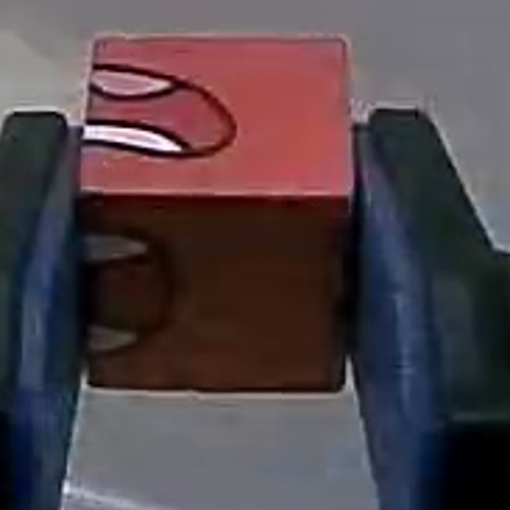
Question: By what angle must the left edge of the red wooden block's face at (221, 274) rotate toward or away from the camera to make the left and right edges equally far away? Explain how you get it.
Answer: Normal (right, down, forward): [-0.01, 0.46, -0.89]
Result: turn it toward the camera by 2°

